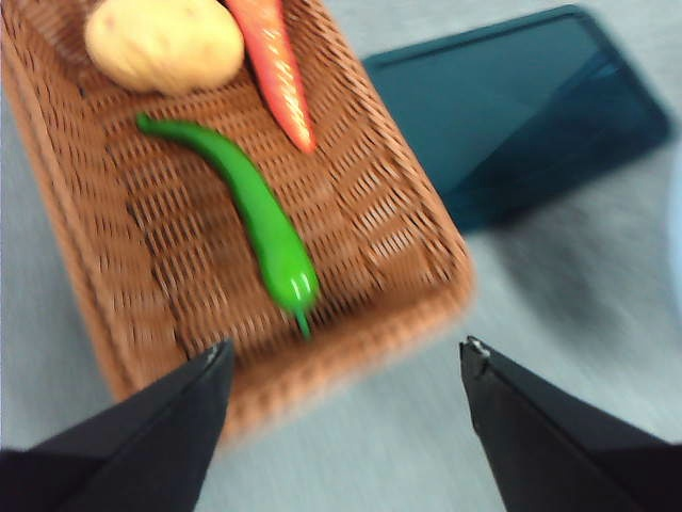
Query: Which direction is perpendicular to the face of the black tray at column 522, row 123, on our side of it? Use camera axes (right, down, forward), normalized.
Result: [0.18, -0.36, -0.91]
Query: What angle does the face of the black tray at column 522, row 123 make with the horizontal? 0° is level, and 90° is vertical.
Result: 1 degree
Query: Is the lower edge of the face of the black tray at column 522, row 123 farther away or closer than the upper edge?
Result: Closer
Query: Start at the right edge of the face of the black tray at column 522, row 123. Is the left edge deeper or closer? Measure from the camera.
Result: Closer
